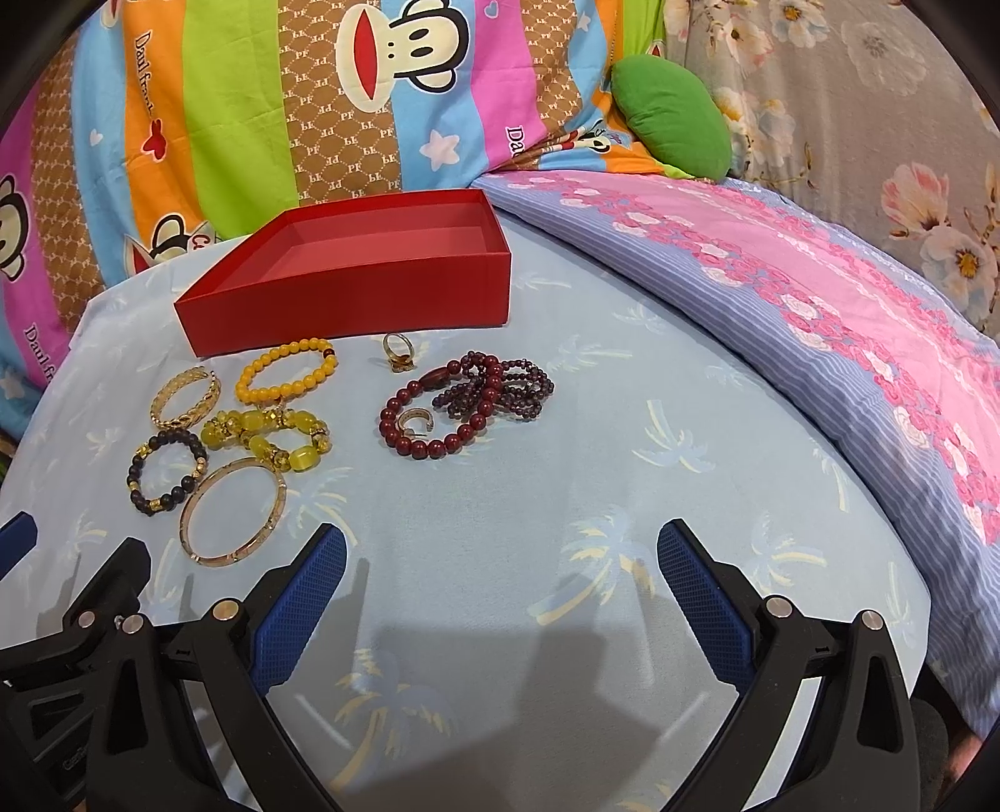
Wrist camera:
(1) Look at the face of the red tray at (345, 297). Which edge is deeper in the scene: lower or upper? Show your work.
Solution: Normal (right, down, forward): [0.12, 0.70, -0.70]
Result: Lower
